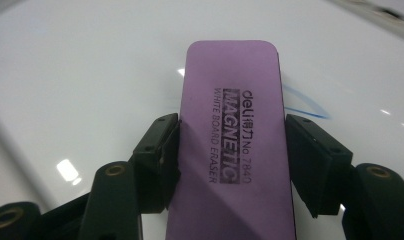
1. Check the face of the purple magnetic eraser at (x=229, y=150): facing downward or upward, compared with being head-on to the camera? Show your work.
Normal (right, down, forward): (-0.08, -0.36, -0.93)
Result: upward
